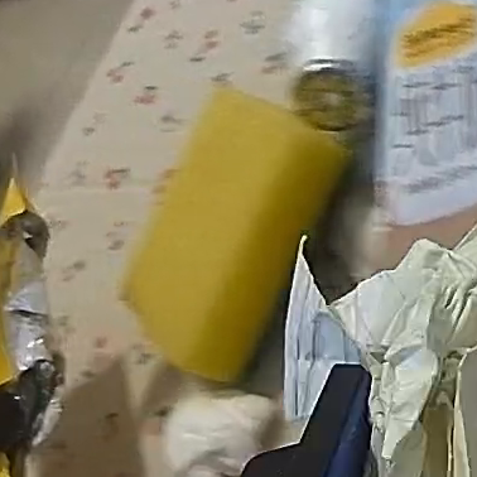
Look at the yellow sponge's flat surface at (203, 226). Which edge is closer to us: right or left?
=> right
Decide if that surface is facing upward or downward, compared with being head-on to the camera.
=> up
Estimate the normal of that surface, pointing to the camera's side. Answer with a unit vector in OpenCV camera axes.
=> (-0.76, -0.25, -0.60)
